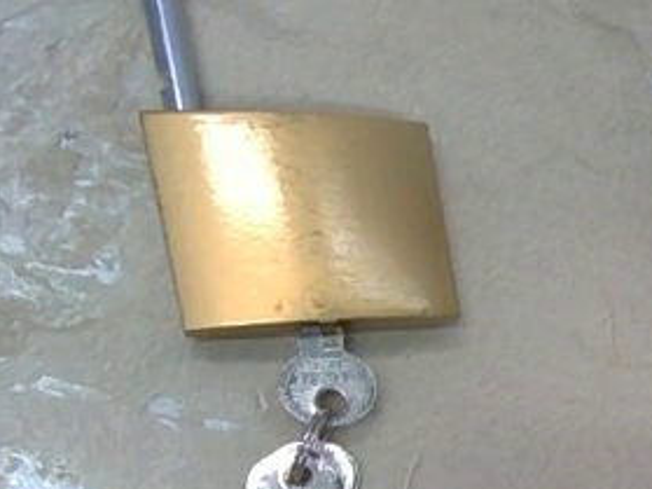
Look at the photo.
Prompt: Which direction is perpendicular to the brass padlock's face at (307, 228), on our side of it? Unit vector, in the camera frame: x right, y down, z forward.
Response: [0.11, -0.25, -0.96]

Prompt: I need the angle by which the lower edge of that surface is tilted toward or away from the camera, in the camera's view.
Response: toward by 15 deg

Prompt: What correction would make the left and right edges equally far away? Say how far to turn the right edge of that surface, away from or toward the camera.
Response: turn it toward the camera by 6 deg

